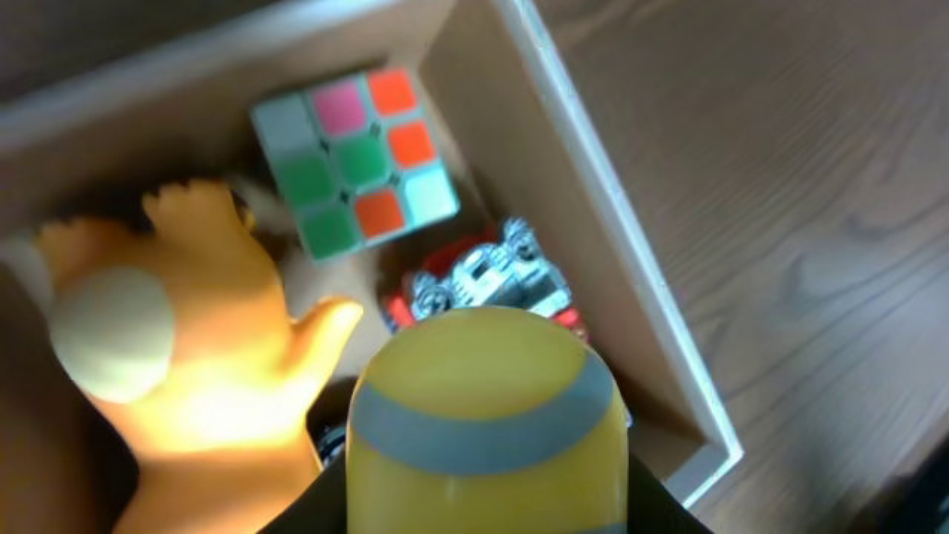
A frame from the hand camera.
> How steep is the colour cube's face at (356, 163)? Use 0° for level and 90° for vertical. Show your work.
Normal (right, down, forward): [0.29, 0.00, -0.96]
Up: [0.31, 0.01, -0.95]
Result: 2°
